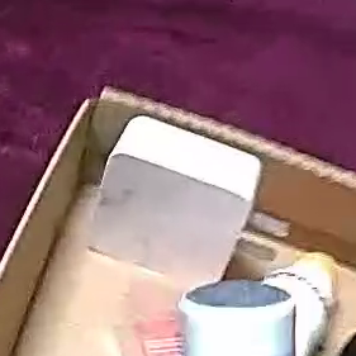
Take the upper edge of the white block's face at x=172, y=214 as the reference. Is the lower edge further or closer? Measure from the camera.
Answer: Further.
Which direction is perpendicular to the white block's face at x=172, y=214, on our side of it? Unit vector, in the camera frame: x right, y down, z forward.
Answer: [-0.16, 0.50, -0.85]
